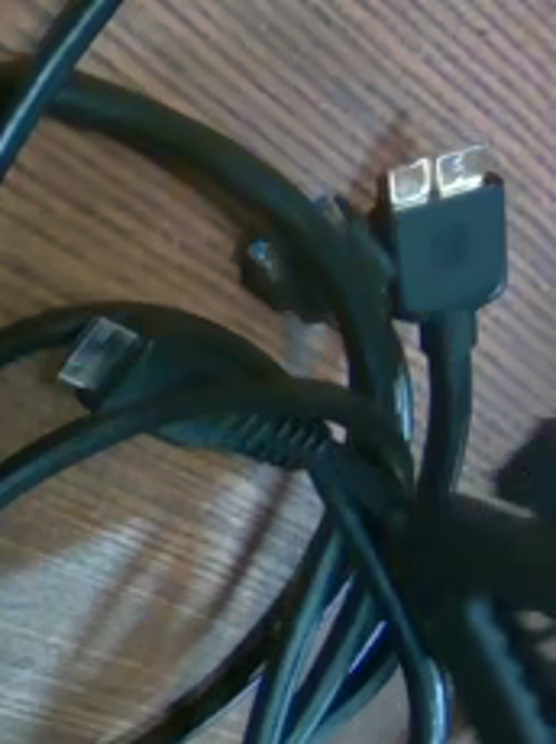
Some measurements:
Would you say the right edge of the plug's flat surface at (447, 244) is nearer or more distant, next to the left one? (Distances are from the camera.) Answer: More distant.
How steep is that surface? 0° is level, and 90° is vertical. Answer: 26 degrees.
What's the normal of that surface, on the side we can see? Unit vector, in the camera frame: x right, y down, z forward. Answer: x=0.52, y=0.12, z=-0.84
